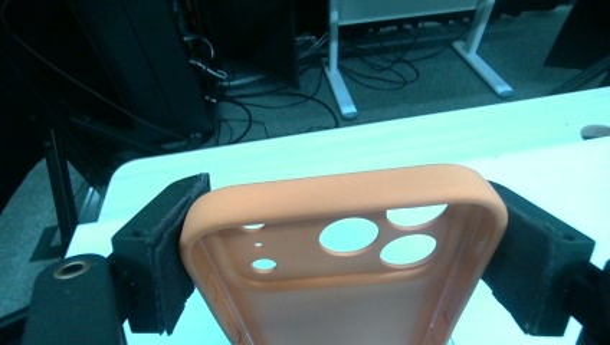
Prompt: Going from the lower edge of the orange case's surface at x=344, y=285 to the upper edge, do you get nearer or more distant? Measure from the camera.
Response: nearer

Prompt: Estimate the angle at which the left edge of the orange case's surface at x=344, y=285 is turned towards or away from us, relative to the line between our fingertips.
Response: 2 degrees towards

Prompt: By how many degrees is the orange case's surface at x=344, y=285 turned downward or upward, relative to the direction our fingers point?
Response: 17 degrees down

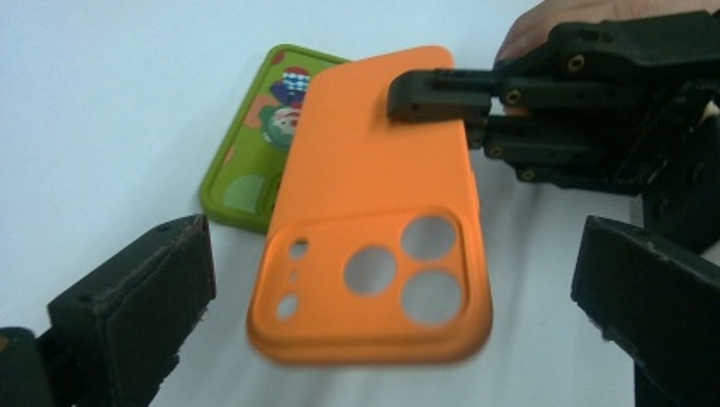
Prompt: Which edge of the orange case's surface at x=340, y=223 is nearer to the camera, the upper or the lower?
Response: lower

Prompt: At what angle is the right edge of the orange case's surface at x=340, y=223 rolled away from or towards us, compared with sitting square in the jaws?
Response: 13 degrees towards

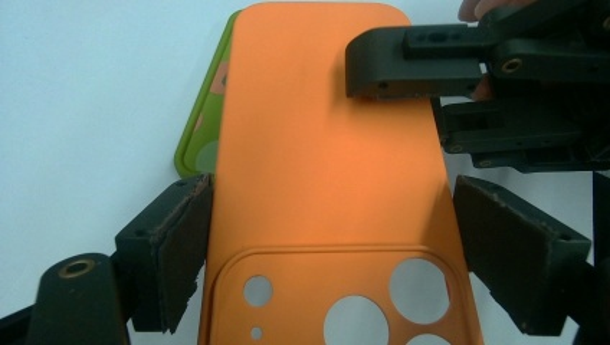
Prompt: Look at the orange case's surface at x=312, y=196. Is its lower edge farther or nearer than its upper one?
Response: nearer

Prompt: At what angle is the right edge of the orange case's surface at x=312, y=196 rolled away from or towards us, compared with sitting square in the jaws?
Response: 1 degree away

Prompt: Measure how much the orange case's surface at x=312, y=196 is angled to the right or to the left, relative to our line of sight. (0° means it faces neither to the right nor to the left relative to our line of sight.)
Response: 3 degrees right

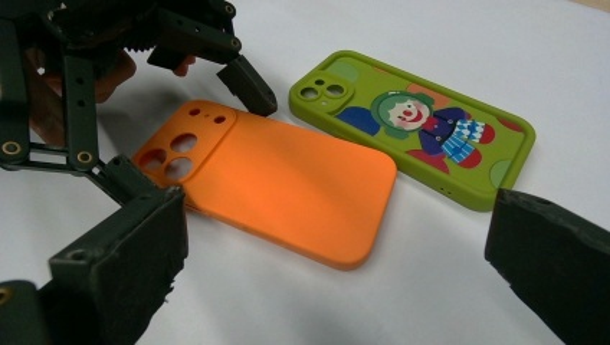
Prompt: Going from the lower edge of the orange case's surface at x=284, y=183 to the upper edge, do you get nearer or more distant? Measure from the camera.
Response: more distant

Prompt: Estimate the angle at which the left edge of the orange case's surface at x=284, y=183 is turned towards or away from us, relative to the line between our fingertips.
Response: 2 degrees away

